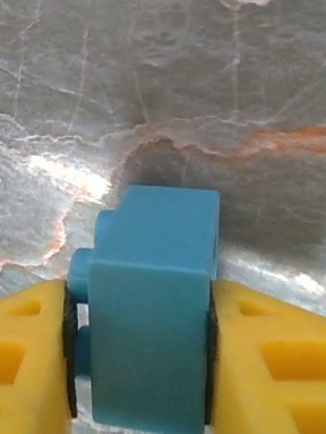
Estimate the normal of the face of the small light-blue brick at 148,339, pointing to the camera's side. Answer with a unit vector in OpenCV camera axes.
(-0.15, 0.37, -0.92)
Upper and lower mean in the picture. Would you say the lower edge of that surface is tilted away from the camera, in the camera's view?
yep
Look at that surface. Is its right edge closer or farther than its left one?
closer
